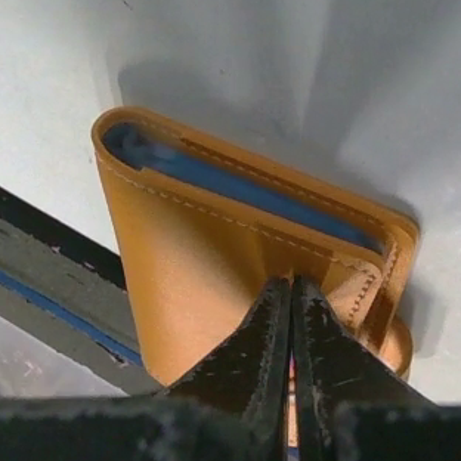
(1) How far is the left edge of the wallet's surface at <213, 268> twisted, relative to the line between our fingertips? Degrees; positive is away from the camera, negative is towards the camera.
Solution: 22
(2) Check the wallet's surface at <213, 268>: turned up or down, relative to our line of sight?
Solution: Down.
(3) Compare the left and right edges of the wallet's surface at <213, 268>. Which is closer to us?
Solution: The right edge.
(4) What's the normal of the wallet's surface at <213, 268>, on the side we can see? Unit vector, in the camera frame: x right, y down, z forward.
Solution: (-0.44, 0.68, -0.59)
